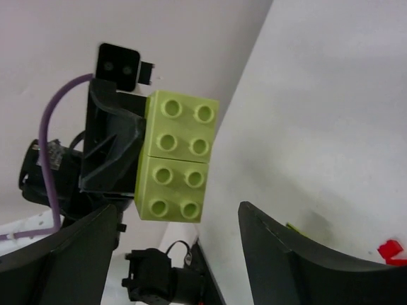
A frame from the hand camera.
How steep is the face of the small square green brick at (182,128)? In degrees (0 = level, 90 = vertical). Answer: 83°
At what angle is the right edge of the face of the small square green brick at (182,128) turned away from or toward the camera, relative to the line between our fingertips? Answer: 8° away from the camera
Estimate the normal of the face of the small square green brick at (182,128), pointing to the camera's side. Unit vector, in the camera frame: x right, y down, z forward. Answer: [0.19, 0.17, -0.97]
